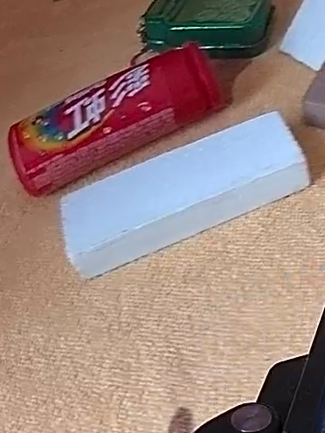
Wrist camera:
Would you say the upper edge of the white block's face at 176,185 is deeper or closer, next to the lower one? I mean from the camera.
deeper
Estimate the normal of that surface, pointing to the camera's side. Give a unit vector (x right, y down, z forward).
(-0.32, -0.58, -0.75)
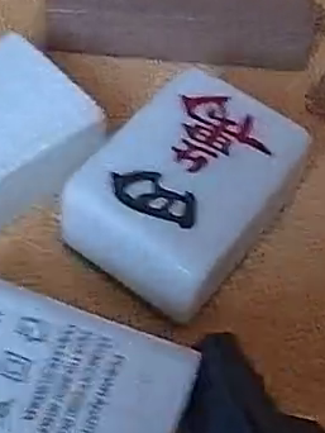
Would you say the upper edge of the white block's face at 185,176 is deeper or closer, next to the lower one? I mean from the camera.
deeper
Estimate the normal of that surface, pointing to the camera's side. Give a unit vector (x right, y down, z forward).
(0.11, -0.54, -0.83)
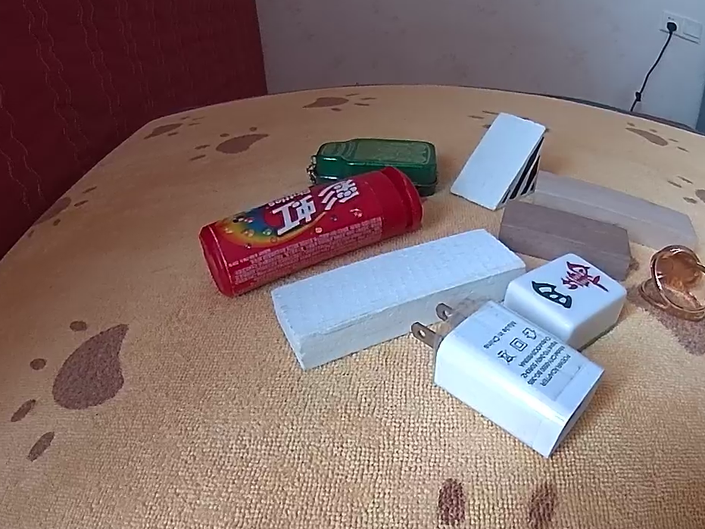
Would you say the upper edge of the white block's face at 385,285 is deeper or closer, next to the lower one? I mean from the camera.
deeper
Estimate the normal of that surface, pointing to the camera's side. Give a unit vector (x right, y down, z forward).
(-0.06, -0.80, -0.59)
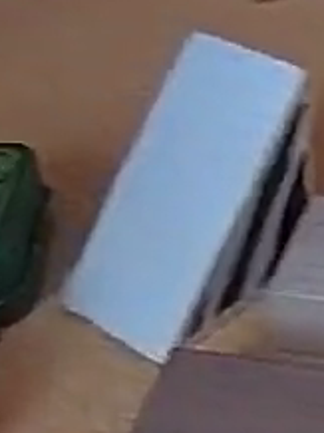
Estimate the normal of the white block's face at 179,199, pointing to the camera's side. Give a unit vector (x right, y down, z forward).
(-0.58, -0.25, -0.78)
